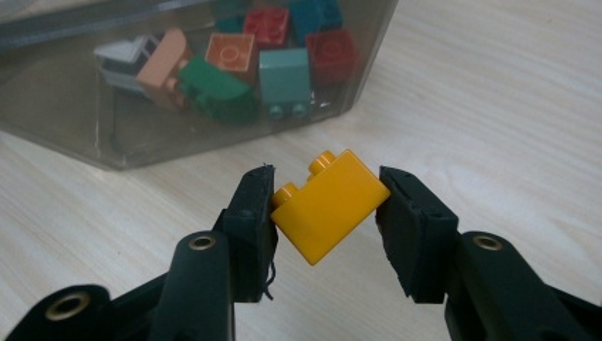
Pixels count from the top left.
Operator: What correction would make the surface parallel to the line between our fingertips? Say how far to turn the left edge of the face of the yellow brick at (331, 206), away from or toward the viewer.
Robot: Turn it 1° away from the viewer
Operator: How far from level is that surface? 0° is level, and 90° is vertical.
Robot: 13°
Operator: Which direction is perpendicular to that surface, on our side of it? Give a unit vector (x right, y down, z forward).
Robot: [0.03, -0.16, -0.99]
